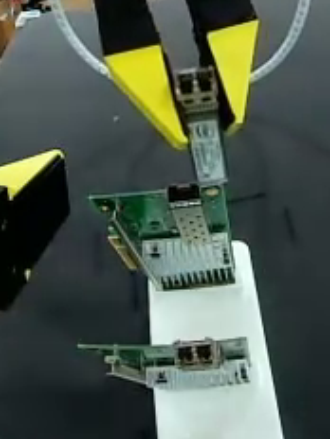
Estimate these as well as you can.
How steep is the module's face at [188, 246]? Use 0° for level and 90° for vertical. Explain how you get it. Normal (right, down, forward): [0.09, 0.87, -0.48]
Up: [-0.18, -0.47, -0.86]
Result: 90°.
